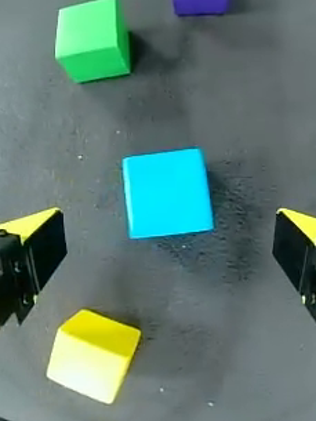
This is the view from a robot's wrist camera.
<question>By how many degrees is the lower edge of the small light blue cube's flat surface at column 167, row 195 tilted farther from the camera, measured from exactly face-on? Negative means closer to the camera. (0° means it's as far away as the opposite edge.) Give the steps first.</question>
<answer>Normal (right, down, forward): x=-0.11, y=-0.03, z=-0.99
Result: -5</answer>
